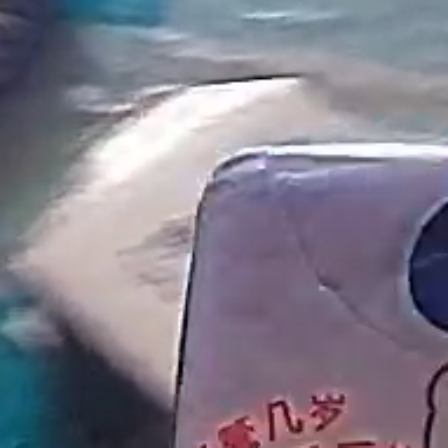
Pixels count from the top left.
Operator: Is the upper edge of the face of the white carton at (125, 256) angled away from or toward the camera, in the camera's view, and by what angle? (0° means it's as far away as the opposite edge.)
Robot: 42° away
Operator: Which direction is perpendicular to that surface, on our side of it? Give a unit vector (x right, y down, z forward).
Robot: [-0.06, -0.68, -0.73]
